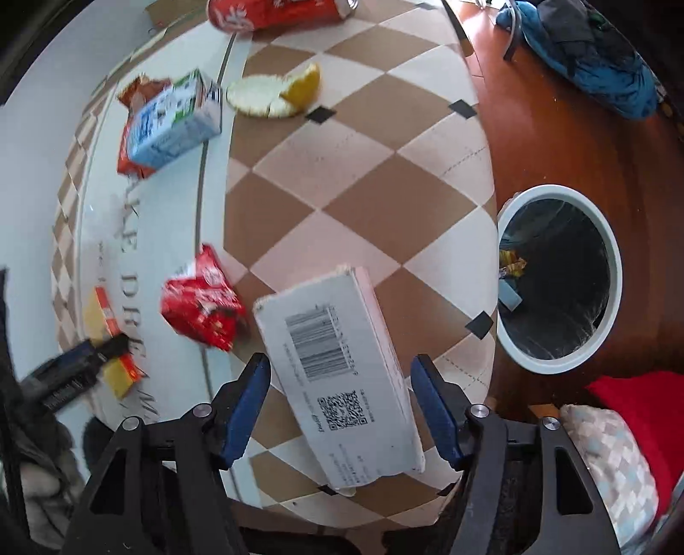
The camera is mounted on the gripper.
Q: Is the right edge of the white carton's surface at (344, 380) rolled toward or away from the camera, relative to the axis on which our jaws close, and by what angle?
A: 8° toward
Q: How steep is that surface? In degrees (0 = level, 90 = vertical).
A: 7°
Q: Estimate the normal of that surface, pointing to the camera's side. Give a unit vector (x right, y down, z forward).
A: [-0.12, -0.06, -0.99]
